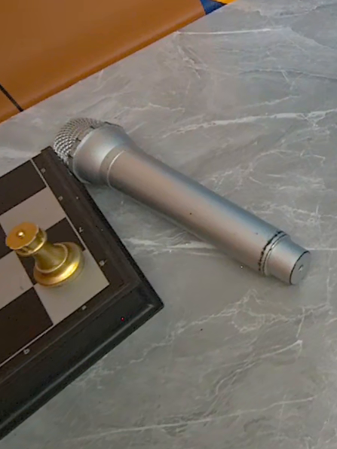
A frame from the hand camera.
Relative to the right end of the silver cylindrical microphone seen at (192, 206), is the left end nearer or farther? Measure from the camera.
farther
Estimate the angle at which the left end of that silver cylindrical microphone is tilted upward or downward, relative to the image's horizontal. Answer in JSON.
{"direction": "up", "degrees": 30}
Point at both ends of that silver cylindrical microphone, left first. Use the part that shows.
(60, 130) and (305, 271)
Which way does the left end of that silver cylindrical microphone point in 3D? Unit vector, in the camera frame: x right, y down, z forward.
[-0.69, -0.44, 0.57]
